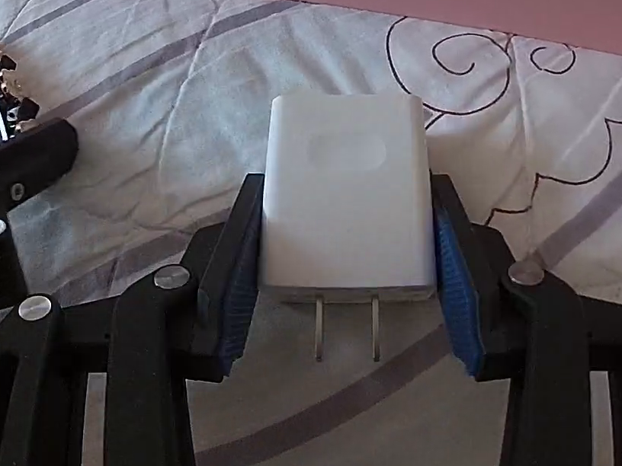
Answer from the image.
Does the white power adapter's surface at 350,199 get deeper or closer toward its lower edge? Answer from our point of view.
Closer.
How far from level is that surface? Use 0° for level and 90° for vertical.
2°.
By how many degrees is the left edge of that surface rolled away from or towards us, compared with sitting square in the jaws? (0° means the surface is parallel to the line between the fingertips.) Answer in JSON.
{"direction": "away", "degrees": 3}
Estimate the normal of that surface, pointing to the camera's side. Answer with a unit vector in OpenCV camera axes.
(-0.11, -0.30, -0.95)
